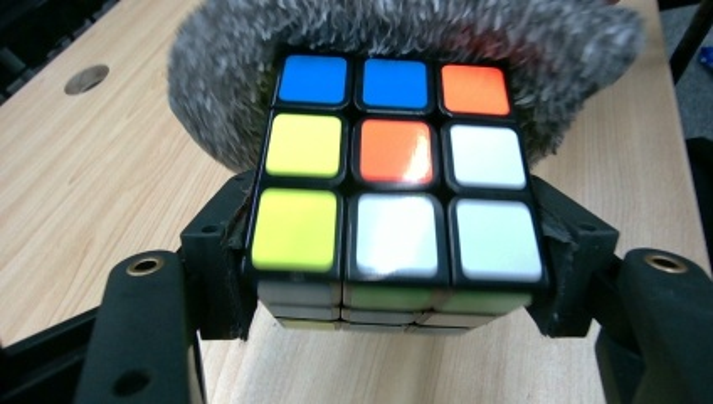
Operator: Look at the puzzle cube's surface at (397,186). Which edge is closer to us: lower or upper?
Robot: Lower.
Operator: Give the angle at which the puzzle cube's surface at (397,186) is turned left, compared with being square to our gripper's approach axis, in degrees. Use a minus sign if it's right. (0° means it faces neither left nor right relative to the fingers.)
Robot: -3
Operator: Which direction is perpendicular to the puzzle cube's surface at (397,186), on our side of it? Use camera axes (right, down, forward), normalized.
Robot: [0.04, -0.41, -0.91]
